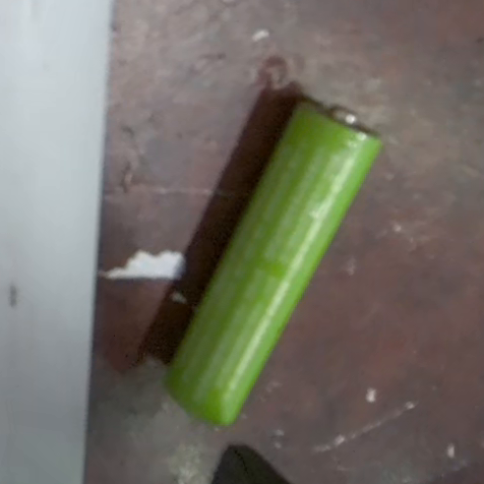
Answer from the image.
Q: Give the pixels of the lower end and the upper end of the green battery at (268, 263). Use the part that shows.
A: (186, 410) and (351, 112)
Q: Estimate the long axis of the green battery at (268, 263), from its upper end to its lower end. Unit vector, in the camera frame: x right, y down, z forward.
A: [-0.47, 0.84, 0.28]
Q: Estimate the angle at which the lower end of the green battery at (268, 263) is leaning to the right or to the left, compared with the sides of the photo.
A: 29° left
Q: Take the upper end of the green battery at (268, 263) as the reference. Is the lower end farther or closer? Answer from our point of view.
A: farther
